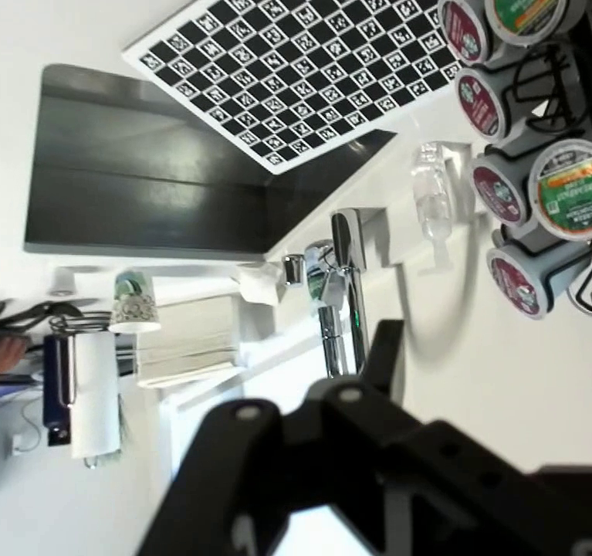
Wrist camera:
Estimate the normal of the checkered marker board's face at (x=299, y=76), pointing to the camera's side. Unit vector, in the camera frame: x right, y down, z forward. (-0.12, 0.85, -0.51)
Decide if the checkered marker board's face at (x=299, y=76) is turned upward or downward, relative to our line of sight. down
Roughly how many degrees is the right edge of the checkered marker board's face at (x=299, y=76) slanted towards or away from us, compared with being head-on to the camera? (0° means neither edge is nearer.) towards by 11 deg
